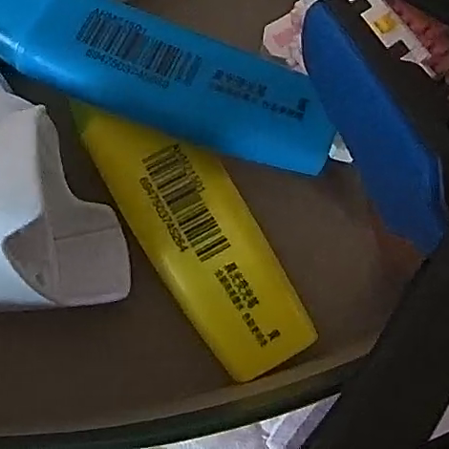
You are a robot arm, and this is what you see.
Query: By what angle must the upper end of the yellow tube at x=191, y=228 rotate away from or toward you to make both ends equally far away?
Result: turn it toward me by 5 degrees
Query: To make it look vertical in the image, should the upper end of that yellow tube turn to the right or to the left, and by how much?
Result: turn it to the right by 36 degrees
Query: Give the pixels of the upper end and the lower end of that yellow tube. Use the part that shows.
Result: x=94, y=90 and x=292, y=357
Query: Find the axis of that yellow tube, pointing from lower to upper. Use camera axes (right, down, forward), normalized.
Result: x=-0.58, y=-0.81, z=0.05
